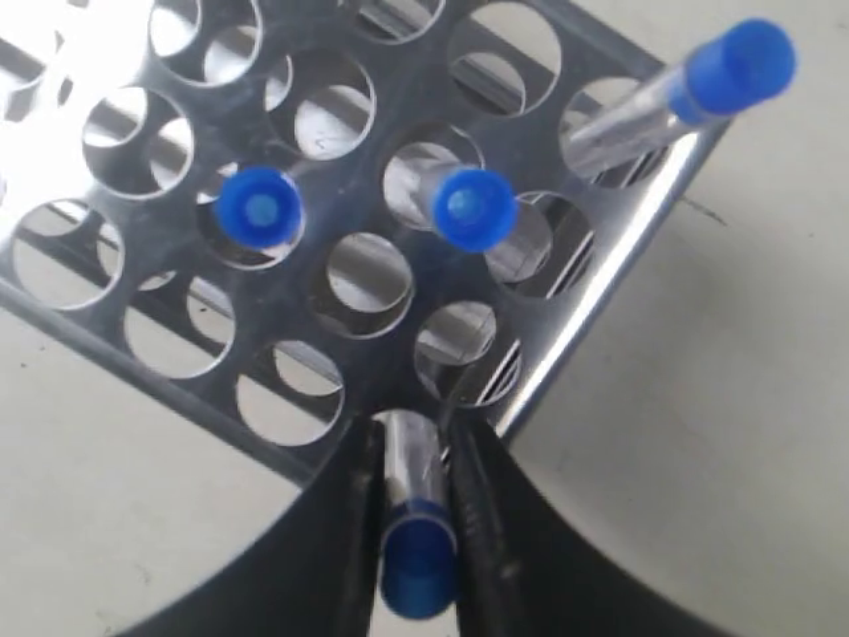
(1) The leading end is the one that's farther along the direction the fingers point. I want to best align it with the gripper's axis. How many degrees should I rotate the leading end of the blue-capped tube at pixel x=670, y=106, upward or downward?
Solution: Turn it upward by 25°.
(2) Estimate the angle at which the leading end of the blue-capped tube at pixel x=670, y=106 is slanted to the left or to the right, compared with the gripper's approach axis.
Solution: To the left by 16°.
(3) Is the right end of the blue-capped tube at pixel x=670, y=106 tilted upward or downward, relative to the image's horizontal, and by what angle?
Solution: Upward by 29°.
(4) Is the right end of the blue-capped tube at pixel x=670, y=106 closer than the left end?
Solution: Yes.
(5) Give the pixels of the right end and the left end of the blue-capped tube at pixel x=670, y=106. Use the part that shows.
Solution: x=790, y=40 and x=567, y=164
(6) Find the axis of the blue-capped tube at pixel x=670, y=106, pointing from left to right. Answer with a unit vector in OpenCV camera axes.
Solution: x=0.27, y=-0.04, z=-0.96
